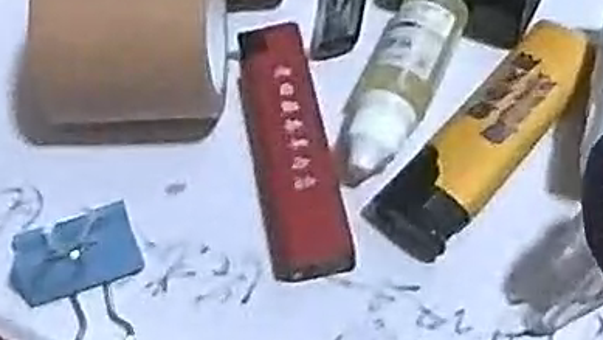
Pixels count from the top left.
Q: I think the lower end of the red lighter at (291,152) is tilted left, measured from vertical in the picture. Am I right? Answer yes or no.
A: No
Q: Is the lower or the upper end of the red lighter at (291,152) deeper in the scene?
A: The upper end
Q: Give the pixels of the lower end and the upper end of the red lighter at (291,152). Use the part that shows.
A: (315,279) and (266,25)
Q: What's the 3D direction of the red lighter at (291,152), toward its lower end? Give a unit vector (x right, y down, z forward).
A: (0.18, 0.86, -0.47)
